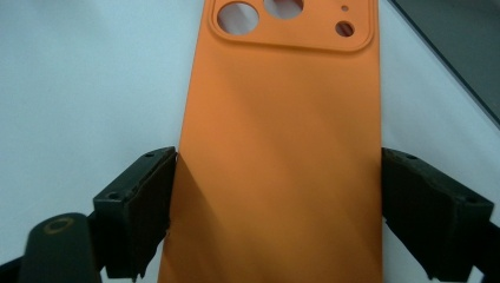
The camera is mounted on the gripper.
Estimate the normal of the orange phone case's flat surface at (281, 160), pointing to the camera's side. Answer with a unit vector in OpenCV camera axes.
[-0.03, -0.19, -0.98]
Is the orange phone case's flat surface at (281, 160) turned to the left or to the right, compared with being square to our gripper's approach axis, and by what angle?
2° to the left
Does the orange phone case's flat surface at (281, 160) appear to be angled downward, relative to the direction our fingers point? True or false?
false
